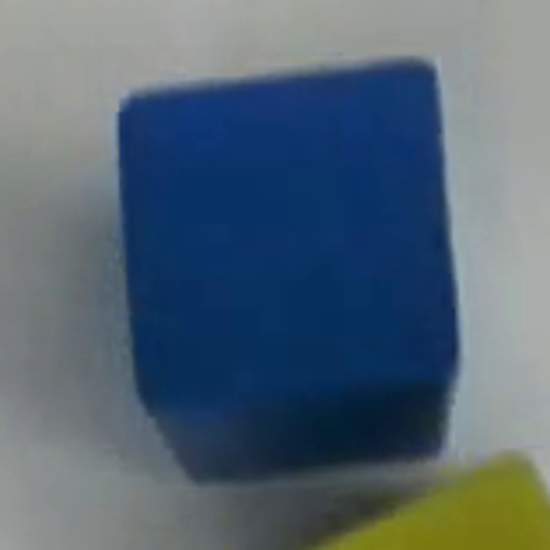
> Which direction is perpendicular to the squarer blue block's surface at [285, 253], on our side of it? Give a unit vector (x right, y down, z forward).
x=-0.05, y=-0.19, z=-0.98
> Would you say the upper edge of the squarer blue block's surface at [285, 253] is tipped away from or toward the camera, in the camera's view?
away
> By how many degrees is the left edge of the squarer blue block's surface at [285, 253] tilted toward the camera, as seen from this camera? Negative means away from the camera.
-2
